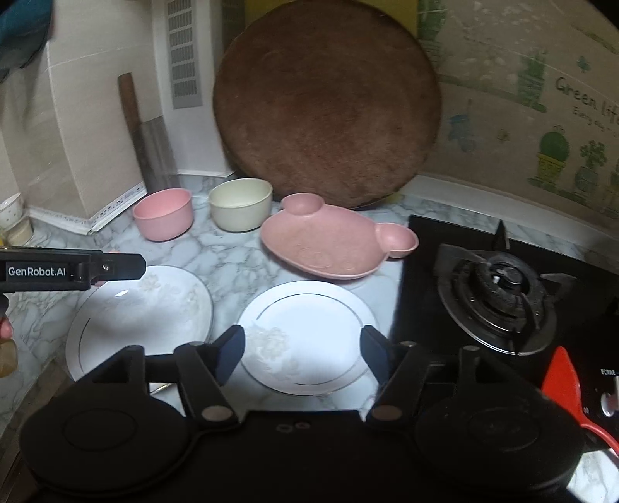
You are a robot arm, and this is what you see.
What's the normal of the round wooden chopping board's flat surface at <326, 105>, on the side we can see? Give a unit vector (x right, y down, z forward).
[-0.23, 0.64, -0.74]
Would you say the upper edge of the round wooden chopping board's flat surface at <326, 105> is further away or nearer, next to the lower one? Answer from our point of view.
nearer
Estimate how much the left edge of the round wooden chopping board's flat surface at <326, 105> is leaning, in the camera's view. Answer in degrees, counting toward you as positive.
-10
